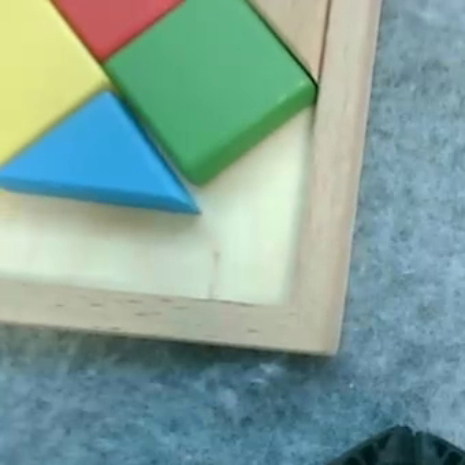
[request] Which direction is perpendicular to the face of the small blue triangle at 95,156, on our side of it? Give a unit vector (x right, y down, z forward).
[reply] [-0.36, -0.30, -0.89]
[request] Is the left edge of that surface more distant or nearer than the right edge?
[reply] More distant
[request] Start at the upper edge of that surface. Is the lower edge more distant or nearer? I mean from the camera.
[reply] Nearer
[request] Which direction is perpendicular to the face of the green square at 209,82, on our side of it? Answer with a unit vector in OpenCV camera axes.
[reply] [-0.36, -0.27, -0.89]
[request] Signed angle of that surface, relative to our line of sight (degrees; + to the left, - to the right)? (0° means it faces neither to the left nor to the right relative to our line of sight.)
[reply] 24
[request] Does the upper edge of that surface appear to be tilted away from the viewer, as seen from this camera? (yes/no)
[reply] Yes
